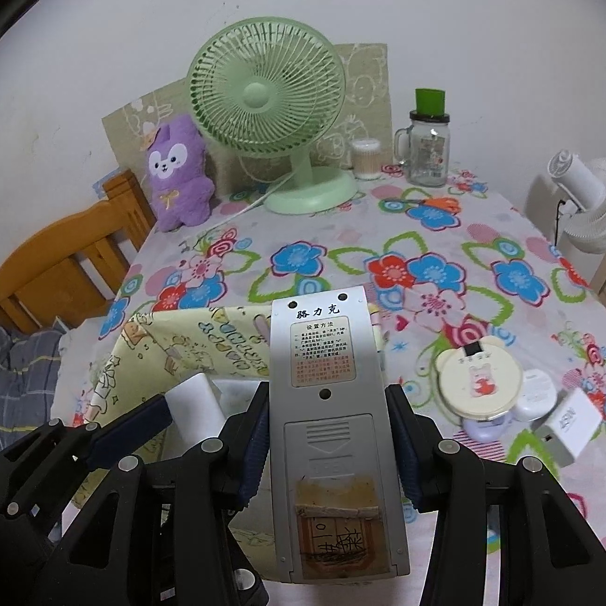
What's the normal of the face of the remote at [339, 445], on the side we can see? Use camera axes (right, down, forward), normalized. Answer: x=-0.21, y=-0.62, z=-0.76
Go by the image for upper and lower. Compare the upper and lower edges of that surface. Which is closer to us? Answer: The lower edge.
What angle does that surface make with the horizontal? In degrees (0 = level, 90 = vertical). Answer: 4°.
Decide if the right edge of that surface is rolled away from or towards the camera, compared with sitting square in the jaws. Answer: Towards the camera.
